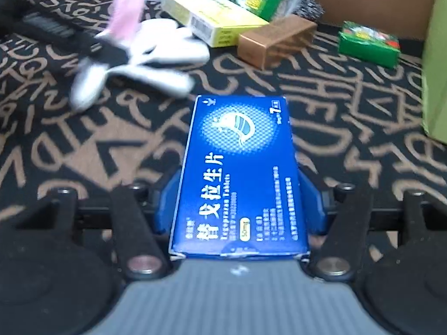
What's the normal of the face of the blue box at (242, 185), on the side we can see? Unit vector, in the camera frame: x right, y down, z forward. x=-0.02, y=-0.64, z=-0.77
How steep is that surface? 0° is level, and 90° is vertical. 3°
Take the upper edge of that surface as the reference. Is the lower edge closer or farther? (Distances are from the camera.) closer
